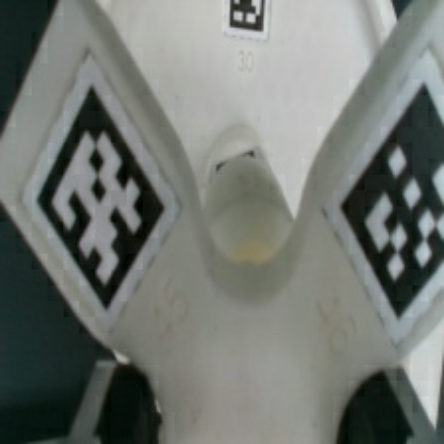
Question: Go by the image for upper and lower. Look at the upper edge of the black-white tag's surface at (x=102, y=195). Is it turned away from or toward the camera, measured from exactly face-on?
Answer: Toward.

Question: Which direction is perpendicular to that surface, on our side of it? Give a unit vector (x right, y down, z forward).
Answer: x=0.00, y=0.36, z=-0.93

